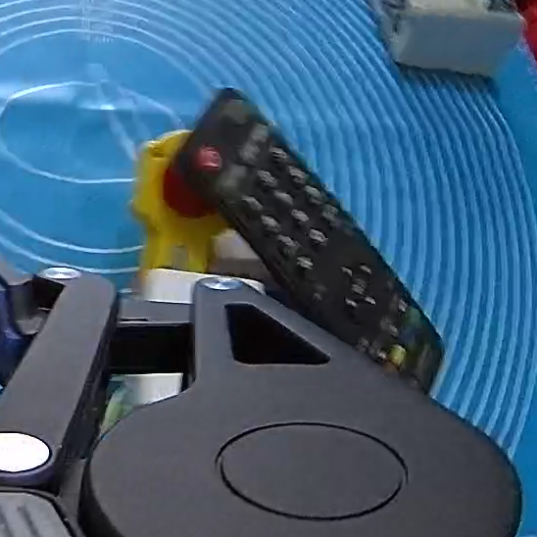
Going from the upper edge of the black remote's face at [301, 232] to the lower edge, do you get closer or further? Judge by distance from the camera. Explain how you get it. Normal (right, down, forward): (0.64, -0.23, -0.73)
Result: closer
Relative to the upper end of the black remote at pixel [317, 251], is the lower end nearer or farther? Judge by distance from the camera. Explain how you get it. Ends: lower [427, 388]; upper [194, 120]
Axis, upper to lower (right, down, forward): (0.65, 0.66, 0.37)
Result: farther
